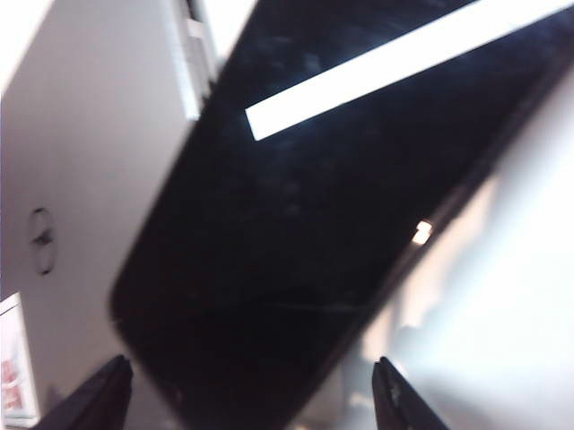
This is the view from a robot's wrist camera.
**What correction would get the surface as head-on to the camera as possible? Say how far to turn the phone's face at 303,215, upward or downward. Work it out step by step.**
Normal (right, down, forward): x=-0.53, y=0.00, z=-0.85
Result: 0 deg

